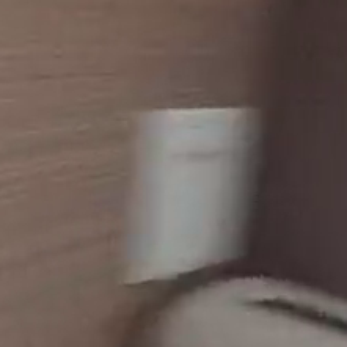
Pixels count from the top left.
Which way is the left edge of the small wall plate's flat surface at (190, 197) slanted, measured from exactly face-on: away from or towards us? Towards us.
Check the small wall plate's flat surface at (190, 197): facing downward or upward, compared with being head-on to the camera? Downward.
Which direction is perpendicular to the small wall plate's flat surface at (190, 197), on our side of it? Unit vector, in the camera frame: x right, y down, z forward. (0.85, 0.15, -0.51)
